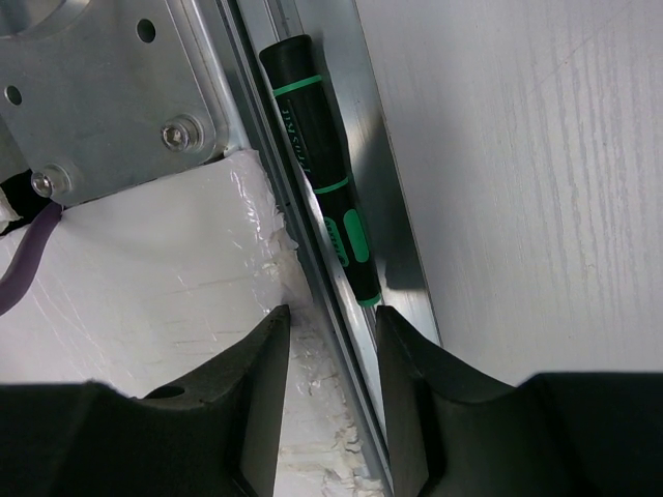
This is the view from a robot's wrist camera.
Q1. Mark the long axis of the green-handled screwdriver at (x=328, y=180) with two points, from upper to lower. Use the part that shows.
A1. (x=280, y=41) and (x=372, y=305)

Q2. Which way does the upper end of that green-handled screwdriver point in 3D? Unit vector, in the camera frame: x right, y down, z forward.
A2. x=-0.32, y=-0.89, z=-0.33

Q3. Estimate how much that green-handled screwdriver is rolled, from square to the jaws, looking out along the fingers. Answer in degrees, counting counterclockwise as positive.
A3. 20

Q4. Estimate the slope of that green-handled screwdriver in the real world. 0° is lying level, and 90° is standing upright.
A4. 3 degrees

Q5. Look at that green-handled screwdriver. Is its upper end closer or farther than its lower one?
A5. Closer

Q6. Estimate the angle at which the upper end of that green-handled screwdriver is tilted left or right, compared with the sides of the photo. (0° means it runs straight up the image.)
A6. Left by 19 degrees

